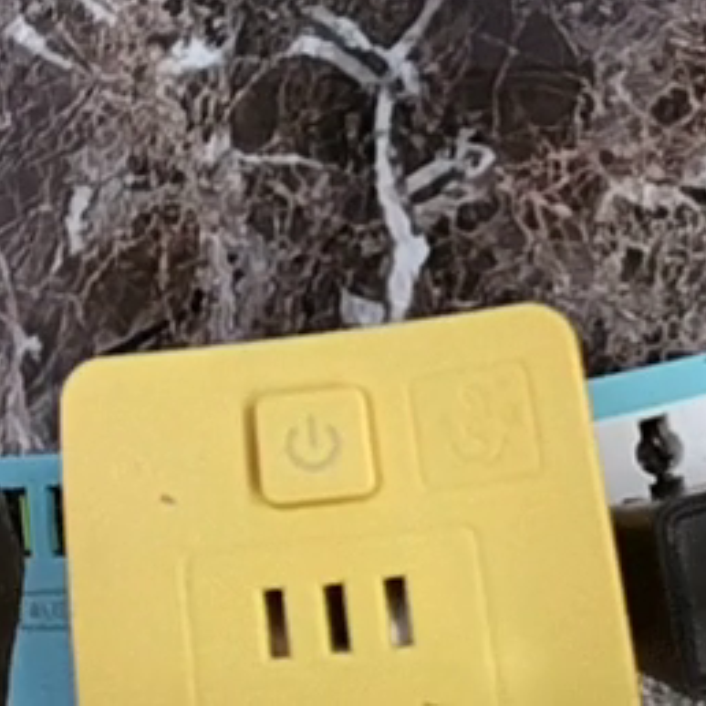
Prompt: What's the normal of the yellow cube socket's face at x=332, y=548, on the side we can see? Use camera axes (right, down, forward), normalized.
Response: [-0.09, -0.22, -0.97]

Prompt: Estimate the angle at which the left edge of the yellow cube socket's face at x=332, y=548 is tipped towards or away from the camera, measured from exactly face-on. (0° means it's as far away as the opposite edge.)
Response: 6 deg away from the camera

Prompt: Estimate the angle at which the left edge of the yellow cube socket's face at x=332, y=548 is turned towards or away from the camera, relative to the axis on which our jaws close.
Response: 3 deg away from the camera

